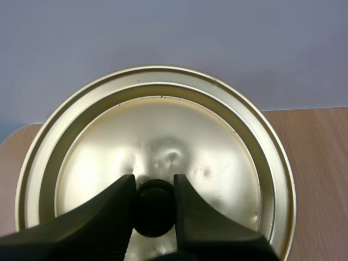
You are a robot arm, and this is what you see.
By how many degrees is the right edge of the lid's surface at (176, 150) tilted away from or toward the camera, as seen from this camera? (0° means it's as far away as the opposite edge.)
toward the camera by 2 degrees

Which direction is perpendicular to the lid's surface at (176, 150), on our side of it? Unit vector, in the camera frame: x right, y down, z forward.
(-0.04, -0.16, -0.99)

